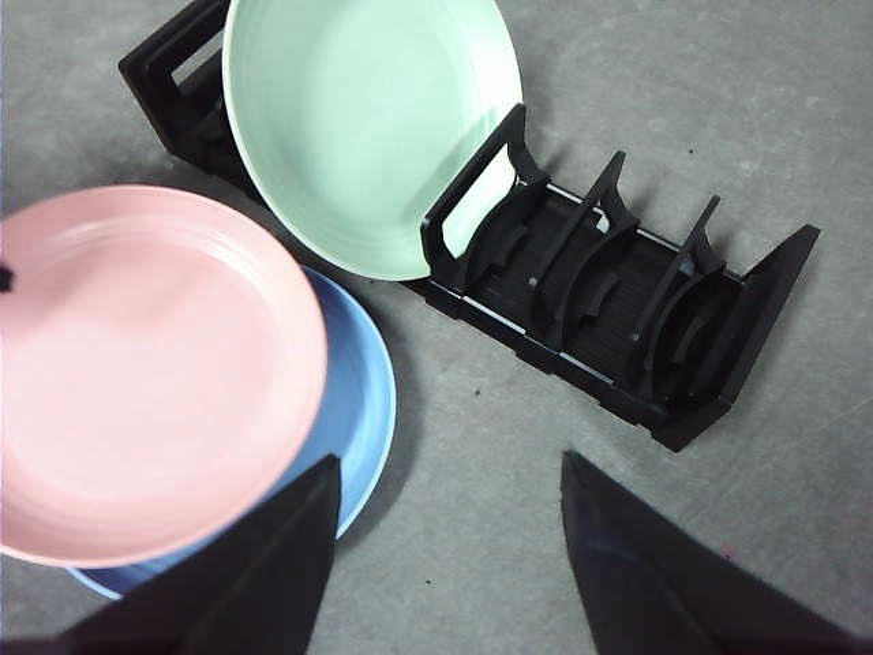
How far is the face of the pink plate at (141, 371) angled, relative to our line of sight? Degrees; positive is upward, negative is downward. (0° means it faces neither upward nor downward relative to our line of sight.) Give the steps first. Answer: Normal (right, down, forward): (0.13, -0.28, -0.95)
Result: 13
